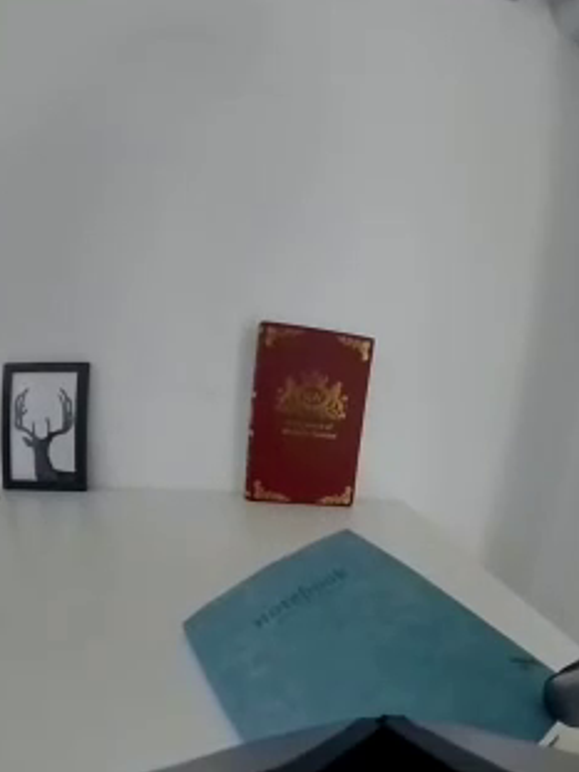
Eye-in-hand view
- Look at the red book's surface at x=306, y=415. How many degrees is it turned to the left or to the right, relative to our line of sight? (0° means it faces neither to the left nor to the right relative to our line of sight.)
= Right by 5 deg.
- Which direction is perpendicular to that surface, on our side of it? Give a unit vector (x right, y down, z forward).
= x=0.04, y=-0.05, z=-1.00
